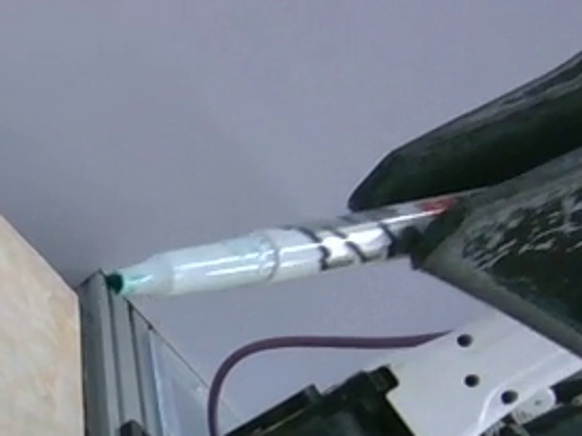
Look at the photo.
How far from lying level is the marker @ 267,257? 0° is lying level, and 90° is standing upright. 39°
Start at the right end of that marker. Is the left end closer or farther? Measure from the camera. closer
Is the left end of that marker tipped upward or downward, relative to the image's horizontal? downward
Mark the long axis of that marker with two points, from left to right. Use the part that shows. 107,287 and 455,221
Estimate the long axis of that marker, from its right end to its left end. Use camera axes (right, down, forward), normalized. [-0.77, 0.10, -0.63]
